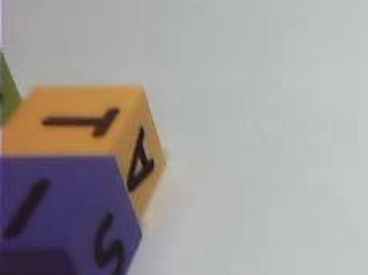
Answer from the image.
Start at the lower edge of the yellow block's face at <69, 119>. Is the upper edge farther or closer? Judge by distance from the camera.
Farther

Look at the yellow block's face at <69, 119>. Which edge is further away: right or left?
The left edge

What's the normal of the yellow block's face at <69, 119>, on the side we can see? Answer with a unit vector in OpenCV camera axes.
[-0.19, -0.76, -0.62]

